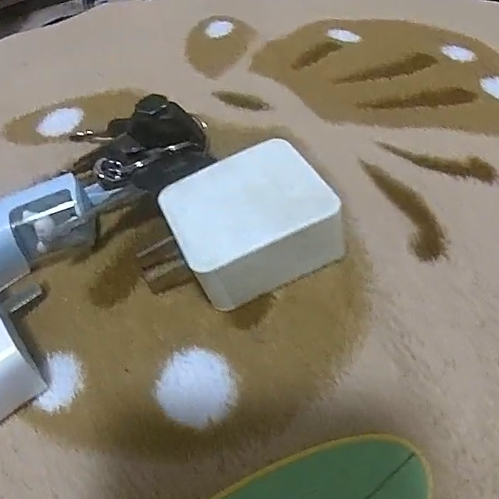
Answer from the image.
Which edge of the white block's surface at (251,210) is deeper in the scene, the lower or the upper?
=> the upper edge
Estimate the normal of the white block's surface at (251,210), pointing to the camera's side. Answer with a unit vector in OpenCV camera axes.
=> [-0.20, -0.60, -0.78]
